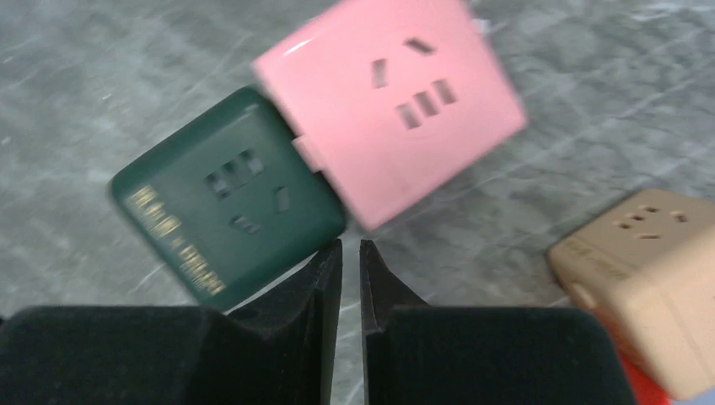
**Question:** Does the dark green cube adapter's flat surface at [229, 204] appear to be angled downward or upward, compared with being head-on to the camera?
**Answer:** Downward

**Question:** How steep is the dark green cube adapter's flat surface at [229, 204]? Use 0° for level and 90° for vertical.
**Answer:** 6°

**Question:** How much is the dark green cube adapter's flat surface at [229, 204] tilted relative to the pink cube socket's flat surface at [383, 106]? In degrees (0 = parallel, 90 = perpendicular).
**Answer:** 6°

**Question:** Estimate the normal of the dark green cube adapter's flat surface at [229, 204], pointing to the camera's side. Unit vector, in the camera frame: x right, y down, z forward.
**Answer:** x=0.09, y=0.16, z=-0.98

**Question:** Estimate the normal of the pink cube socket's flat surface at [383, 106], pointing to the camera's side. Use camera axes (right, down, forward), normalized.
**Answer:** x=0.00, y=0.20, z=-0.98

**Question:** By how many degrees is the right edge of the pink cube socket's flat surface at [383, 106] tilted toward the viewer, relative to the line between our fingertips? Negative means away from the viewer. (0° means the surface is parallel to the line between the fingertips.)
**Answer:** -1

